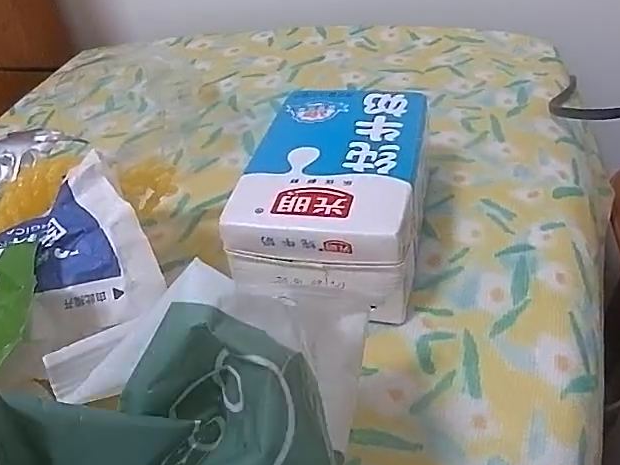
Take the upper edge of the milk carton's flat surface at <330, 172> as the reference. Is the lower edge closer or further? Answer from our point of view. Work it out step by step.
Normal (right, down, forward): (-0.12, -0.78, -0.61)
Result: Closer
